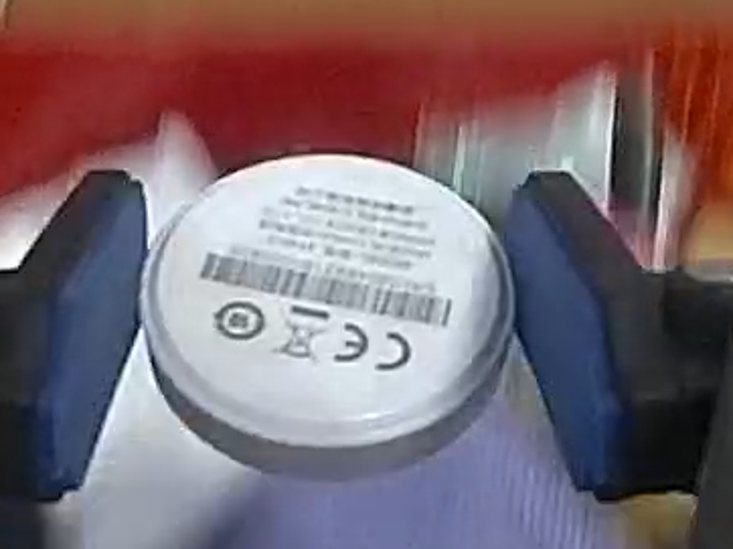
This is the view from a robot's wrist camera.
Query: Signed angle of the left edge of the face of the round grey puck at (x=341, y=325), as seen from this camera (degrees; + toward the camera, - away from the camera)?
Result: -2
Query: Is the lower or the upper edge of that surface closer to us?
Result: lower
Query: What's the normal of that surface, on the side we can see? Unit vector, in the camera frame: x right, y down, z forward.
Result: [-0.02, -0.59, -0.80]
